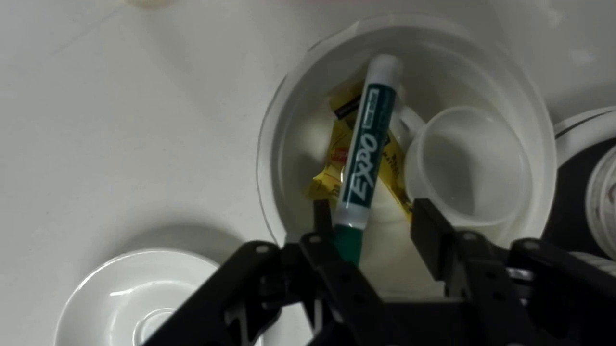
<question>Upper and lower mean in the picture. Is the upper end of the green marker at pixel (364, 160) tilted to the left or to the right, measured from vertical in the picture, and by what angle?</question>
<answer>12° right</answer>
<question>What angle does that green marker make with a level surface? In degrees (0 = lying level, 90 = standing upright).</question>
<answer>5°</answer>
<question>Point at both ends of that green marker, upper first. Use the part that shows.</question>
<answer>(387, 54) and (342, 261)</answer>
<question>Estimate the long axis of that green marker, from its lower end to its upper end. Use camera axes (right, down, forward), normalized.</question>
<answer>x=0.22, y=-0.97, z=0.06</answer>
